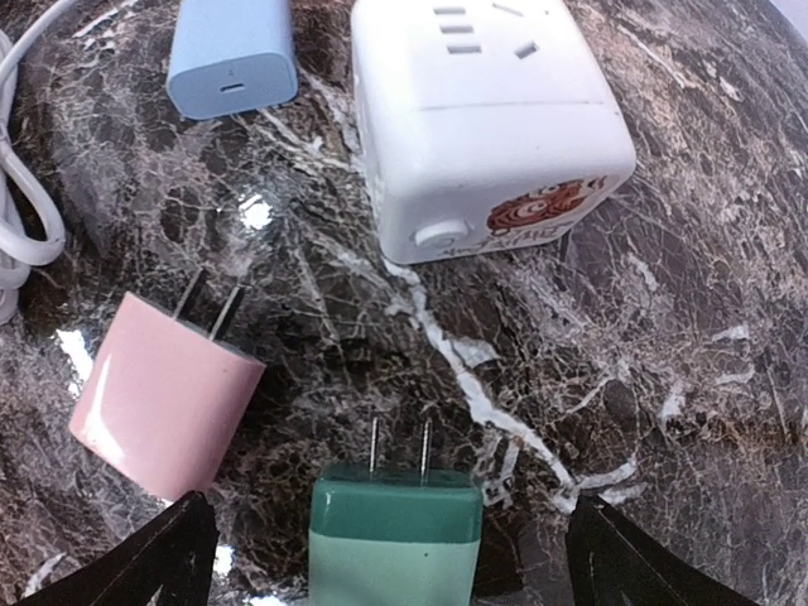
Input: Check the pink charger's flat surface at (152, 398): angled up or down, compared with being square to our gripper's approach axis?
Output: up
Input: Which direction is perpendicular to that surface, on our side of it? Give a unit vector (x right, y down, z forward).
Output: (0.07, -0.20, -0.98)
